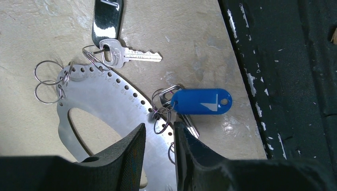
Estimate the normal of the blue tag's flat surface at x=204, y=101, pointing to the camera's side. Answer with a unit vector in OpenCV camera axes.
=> (-0.15, 0.28, -0.95)
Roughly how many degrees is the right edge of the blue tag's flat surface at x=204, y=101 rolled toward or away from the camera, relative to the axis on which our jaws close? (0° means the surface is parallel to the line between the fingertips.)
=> 8 degrees toward the camera
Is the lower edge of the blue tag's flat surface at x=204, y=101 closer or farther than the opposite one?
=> farther
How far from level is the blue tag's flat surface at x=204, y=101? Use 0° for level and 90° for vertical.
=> 6 degrees
